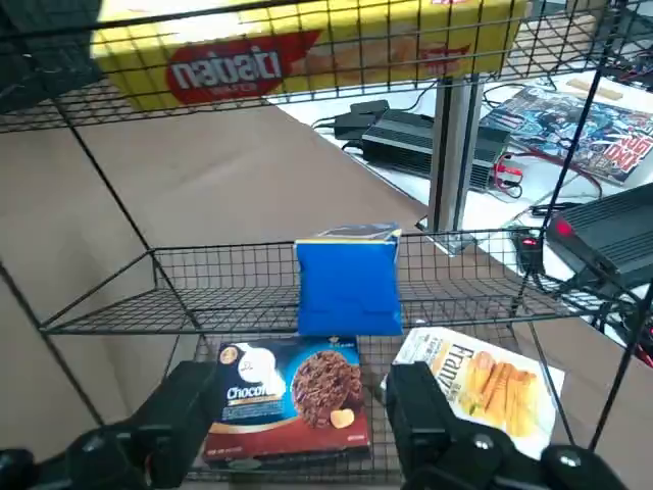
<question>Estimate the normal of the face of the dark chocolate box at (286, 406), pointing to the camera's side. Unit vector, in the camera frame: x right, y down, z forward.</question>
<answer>[-0.11, -0.70, -0.70]</answer>
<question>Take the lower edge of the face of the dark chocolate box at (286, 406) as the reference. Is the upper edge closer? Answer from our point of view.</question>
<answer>Nope</answer>
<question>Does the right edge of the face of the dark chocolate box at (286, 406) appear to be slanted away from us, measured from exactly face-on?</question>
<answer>Nope</answer>
